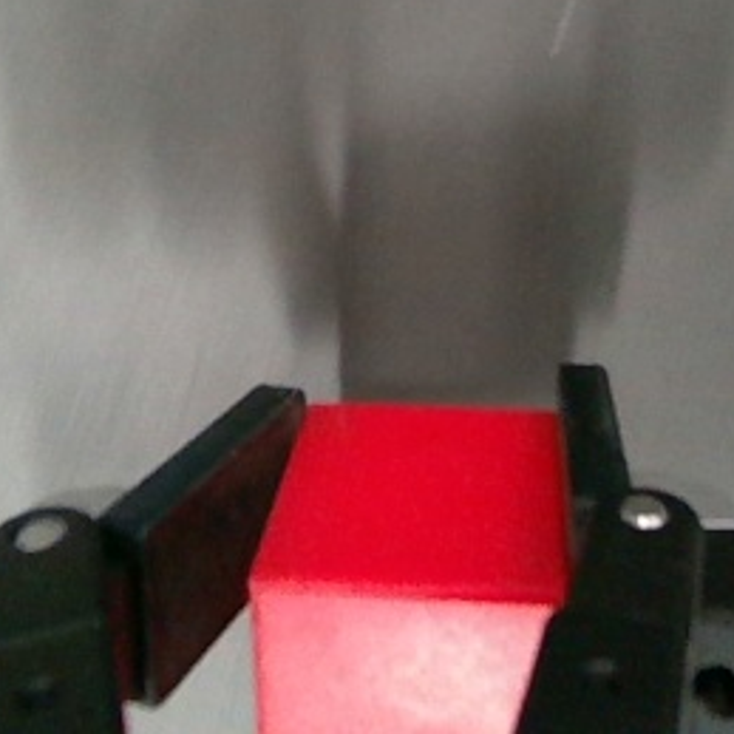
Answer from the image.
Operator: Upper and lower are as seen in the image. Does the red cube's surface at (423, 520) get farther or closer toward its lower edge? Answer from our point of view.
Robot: closer
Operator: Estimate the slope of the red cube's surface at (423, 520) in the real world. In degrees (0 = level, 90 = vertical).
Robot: 87°
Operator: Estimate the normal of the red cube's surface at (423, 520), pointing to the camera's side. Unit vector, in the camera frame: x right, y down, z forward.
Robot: (0.03, -0.83, -0.56)
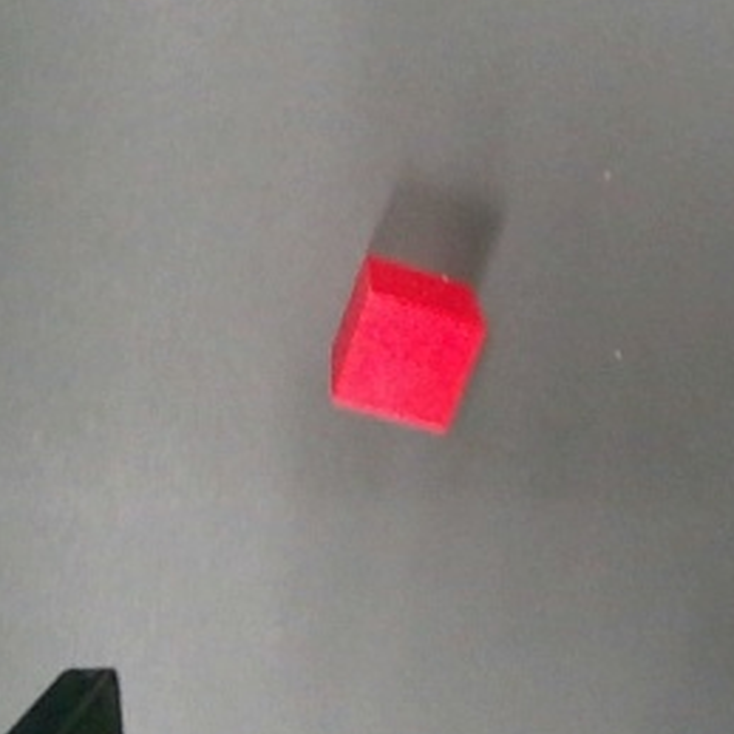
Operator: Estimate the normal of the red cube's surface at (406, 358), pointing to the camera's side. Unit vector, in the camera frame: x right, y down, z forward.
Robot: (0.01, 0.34, -0.94)
